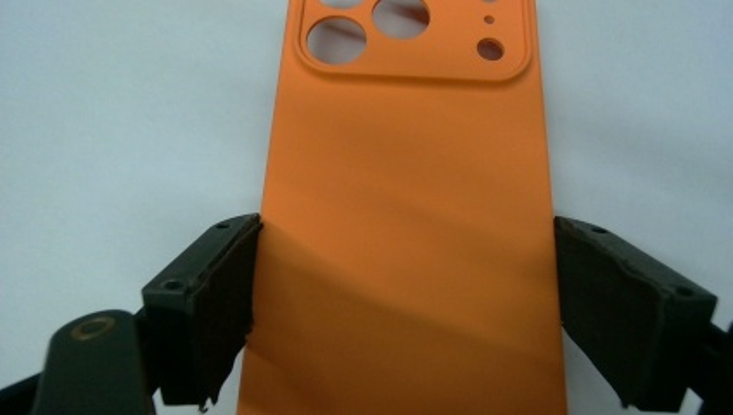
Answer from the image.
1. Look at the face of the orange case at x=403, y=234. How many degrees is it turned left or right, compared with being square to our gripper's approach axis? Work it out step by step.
Normal (right, down, forward): [-0.02, -0.23, -0.97]
Fingers: [0.00, -0.31, 0.95]
Result: 2° left
